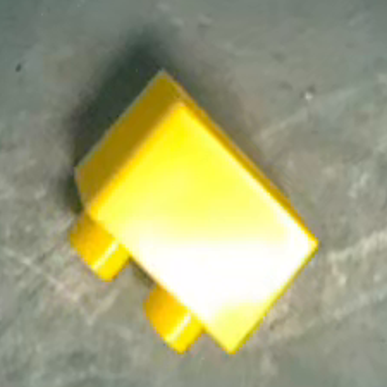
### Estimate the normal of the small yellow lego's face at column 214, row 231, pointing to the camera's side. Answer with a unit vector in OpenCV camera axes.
[0.16, 0.36, -0.92]

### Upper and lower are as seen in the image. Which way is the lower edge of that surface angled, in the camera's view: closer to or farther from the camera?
farther

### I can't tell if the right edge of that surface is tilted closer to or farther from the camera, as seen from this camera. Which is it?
farther

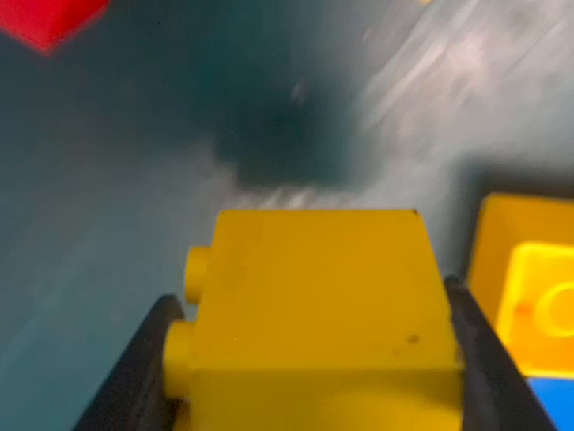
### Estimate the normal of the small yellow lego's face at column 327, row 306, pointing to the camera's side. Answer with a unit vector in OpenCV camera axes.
[0.01, -0.79, -0.61]

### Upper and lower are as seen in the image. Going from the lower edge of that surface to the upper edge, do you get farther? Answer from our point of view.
yep

